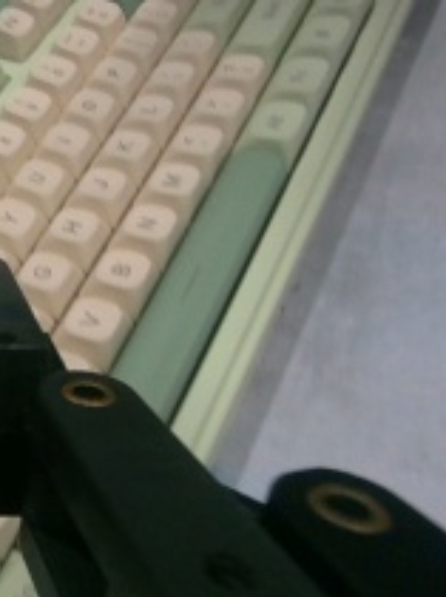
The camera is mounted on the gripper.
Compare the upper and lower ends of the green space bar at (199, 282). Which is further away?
the upper end
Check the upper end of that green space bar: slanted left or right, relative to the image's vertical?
right
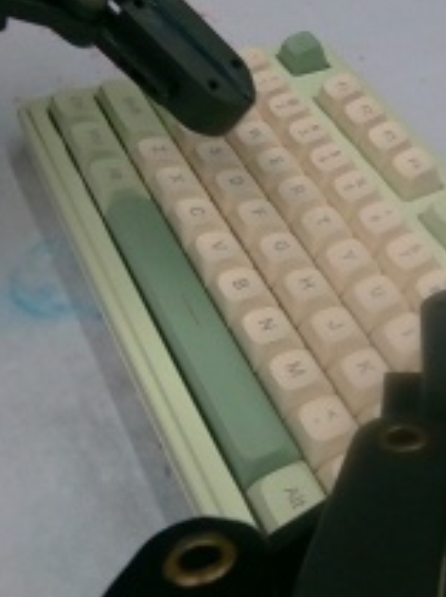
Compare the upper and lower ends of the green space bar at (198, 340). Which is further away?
the upper end
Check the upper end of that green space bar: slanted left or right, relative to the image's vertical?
left
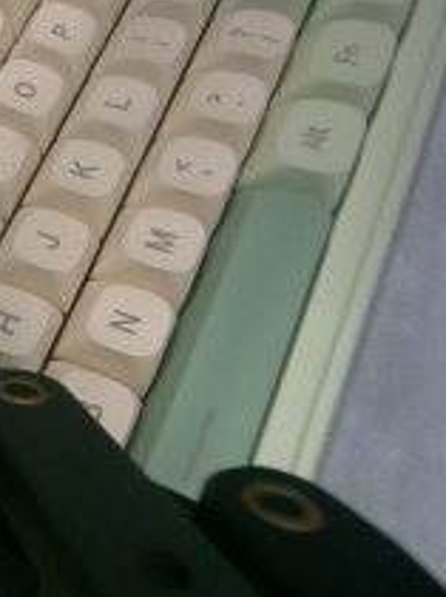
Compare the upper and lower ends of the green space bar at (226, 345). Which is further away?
the upper end
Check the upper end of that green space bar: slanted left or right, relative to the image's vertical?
right
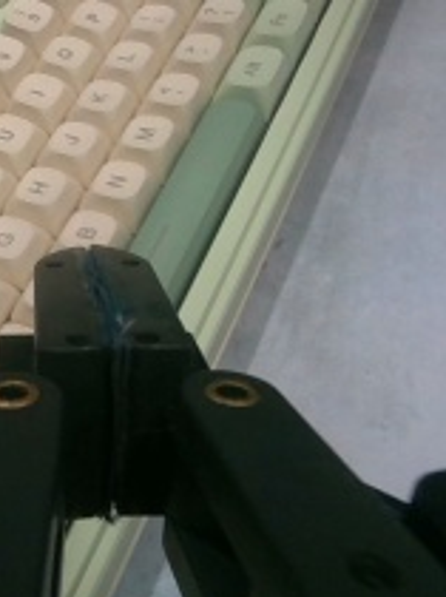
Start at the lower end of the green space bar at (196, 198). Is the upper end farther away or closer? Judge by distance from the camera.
farther away
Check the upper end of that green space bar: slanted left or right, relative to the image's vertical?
right
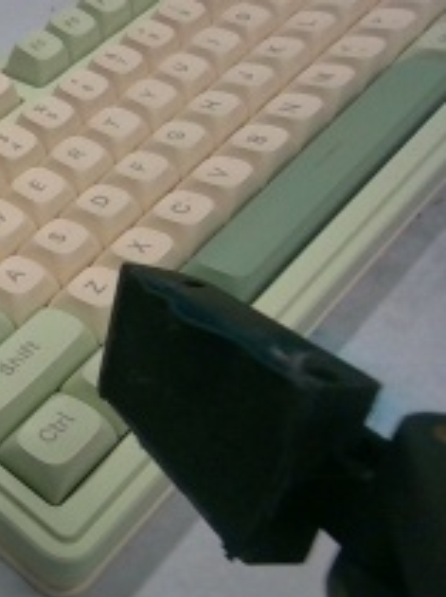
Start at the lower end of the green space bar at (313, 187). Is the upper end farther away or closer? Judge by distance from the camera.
farther away
